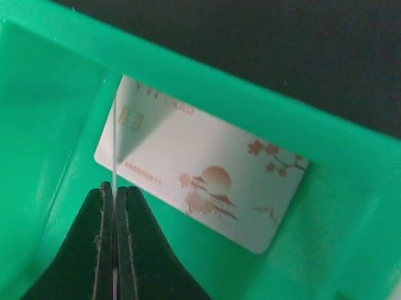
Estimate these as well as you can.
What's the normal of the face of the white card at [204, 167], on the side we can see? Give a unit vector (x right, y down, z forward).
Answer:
(-0.22, 0.18, -0.96)
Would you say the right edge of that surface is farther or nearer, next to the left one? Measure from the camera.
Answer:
Nearer
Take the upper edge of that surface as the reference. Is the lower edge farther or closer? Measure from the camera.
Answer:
Farther
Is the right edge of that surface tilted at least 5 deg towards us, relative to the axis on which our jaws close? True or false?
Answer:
True
